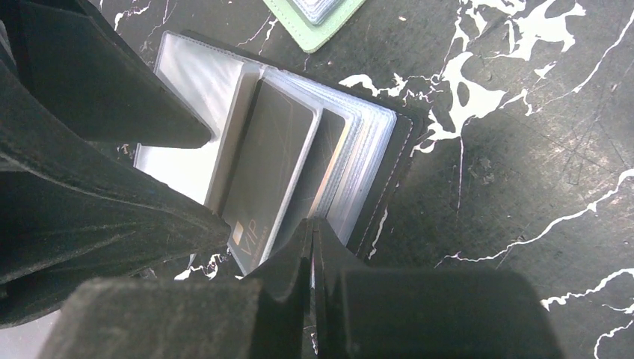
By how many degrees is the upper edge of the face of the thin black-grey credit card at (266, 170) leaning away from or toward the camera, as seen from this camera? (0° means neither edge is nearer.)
away by 6 deg
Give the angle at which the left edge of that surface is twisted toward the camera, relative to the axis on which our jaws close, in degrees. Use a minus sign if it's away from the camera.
-47
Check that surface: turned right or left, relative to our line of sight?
left
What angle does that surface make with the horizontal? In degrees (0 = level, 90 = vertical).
22 deg
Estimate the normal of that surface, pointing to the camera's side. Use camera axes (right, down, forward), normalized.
x=-0.72, y=-0.04, z=-0.69
